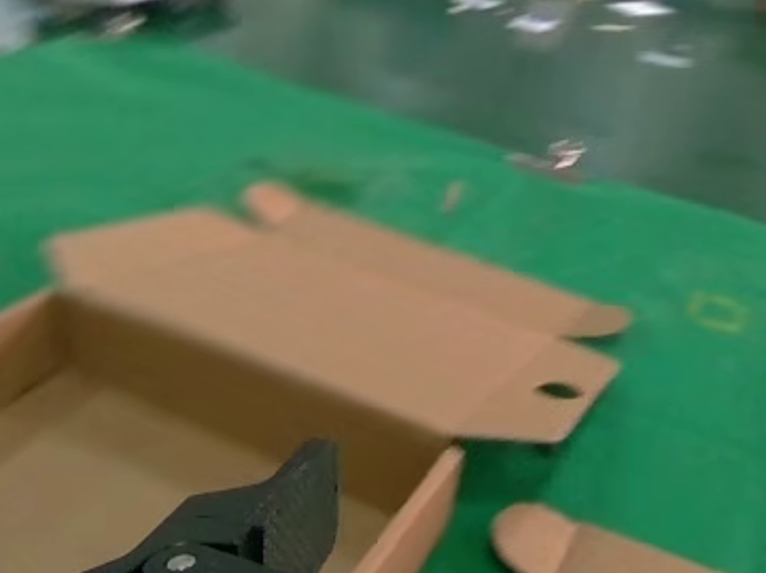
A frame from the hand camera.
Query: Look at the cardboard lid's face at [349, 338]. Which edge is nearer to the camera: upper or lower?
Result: the lower edge
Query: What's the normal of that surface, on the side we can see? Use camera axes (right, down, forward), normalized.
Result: [0.18, -0.92, -0.35]
